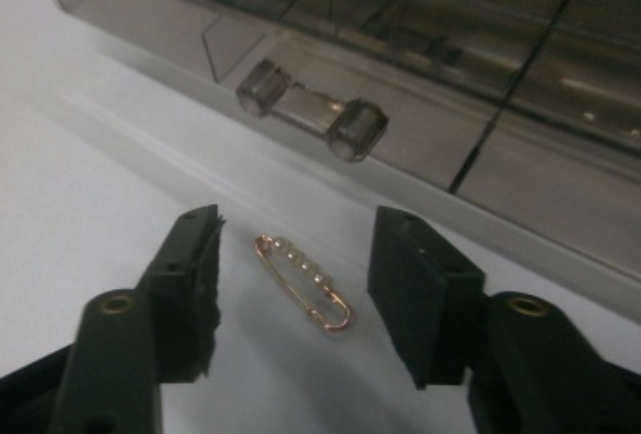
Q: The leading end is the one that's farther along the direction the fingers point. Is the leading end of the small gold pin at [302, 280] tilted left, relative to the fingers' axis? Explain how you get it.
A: Ends: upper [260, 235]; lower [347, 327]
Axis, lower to upper (right, down, forward): (-0.68, -0.65, 0.34)
Fingers: (-0.16, -0.31, 0.94)
Result: yes
